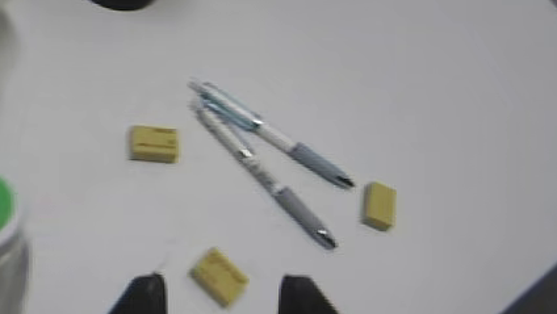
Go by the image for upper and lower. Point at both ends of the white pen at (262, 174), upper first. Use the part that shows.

(194, 102) and (333, 248)

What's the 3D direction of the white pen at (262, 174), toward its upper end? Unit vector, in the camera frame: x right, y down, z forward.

[-0.68, -0.72, 0.14]

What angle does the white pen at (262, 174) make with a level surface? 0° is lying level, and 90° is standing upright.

1°

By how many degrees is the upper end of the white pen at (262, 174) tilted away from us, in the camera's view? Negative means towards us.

8

